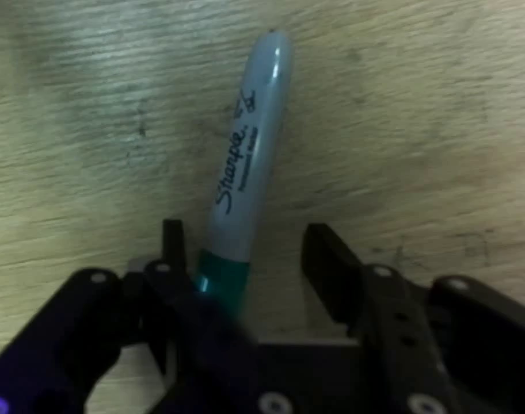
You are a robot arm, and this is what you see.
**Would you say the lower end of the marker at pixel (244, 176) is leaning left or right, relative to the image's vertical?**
Left

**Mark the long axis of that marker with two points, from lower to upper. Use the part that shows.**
(215, 309) and (275, 32)

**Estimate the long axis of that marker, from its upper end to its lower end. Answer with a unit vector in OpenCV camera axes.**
x=-0.21, y=0.98, z=0.05

